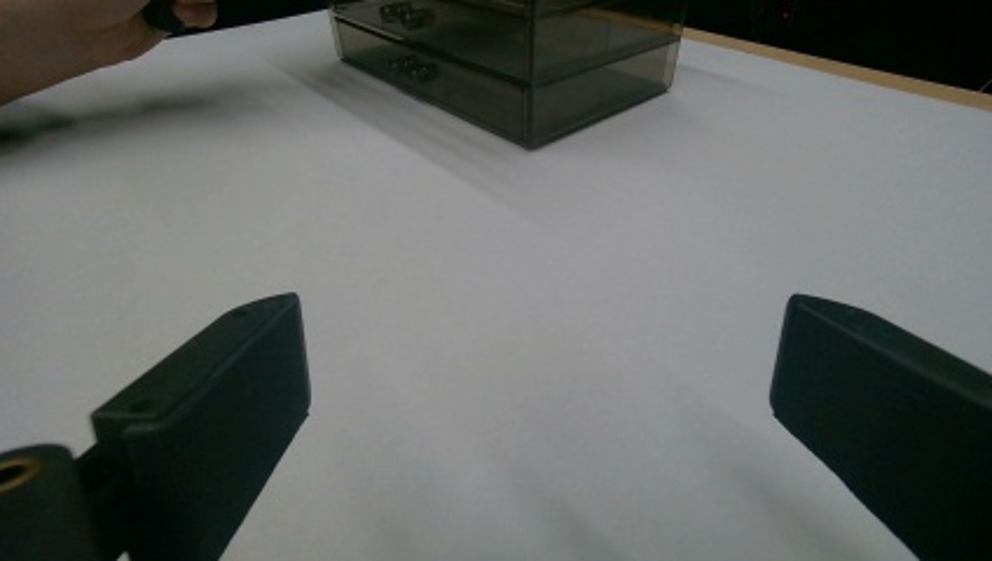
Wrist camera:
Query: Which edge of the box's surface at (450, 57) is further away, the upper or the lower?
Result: lower
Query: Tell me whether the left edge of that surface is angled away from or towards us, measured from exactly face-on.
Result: away
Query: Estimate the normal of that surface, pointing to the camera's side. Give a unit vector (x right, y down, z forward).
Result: (-0.77, 0.41, -0.50)
